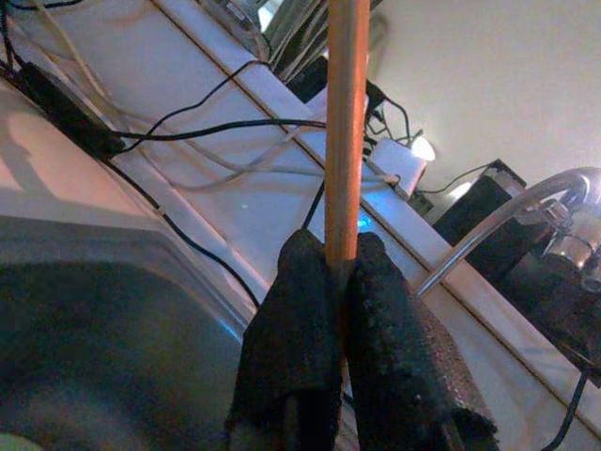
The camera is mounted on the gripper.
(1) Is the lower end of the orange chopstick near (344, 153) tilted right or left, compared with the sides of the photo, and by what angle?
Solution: left by 2°
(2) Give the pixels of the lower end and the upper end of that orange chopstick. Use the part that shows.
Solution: (339, 289) and (350, 0)
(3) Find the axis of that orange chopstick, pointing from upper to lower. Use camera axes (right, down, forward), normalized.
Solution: x=-0.02, y=0.98, z=0.18
